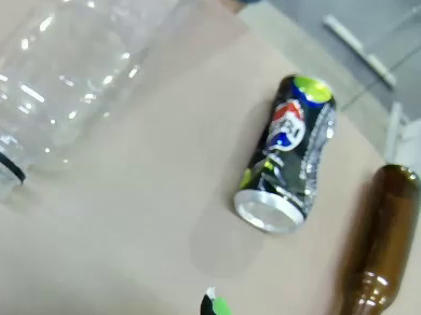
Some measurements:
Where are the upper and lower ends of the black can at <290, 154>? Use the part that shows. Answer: <309, 76> and <265, 231>
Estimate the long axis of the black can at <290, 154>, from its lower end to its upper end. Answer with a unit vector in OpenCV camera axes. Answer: [0.34, -0.84, 0.42]
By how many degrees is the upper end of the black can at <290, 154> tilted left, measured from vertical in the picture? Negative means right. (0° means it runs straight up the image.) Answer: -16
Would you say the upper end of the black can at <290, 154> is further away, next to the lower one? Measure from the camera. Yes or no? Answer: Yes.
